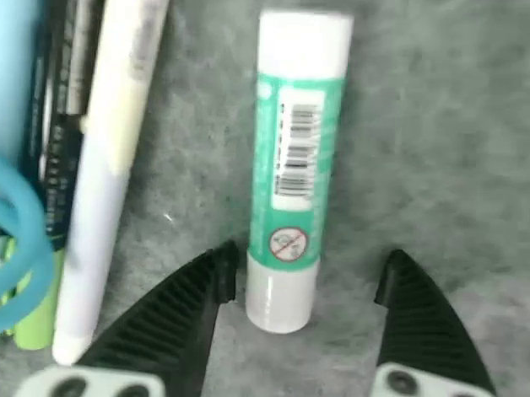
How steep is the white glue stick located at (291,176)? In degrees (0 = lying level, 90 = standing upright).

0 degrees

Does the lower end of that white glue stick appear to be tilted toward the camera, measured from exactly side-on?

no

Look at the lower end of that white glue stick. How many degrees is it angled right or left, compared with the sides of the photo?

left by 6 degrees

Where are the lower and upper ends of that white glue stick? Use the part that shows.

(275,332) and (309,10)

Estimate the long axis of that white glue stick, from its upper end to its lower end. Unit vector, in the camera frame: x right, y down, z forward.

x=-0.07, y=0.91, z=0.41

